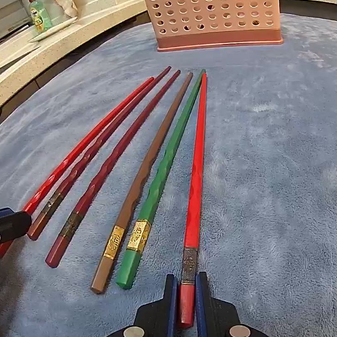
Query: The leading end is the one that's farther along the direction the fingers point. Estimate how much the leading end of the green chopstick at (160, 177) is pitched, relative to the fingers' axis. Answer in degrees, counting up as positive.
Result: 42
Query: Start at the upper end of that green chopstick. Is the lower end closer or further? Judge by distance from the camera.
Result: closer
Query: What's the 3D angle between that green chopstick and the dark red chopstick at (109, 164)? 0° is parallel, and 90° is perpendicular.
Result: 6°
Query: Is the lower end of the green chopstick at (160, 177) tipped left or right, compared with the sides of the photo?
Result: left
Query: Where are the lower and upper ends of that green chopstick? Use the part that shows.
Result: (121, 287) and (204, 70)
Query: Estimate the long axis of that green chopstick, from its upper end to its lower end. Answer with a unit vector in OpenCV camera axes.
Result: [-0.25, 0.70, -0.67]
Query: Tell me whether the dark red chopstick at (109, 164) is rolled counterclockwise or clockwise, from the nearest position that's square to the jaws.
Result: clockwise
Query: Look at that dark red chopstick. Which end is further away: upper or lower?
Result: the upper end
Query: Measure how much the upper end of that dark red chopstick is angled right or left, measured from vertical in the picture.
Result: 34° right
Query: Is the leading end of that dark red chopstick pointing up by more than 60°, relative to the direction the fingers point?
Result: nope
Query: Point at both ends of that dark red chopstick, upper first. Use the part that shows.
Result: (179, 70) and (49, 266)
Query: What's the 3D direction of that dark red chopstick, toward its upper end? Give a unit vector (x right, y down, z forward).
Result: [0.35, -0.70, 0.62]
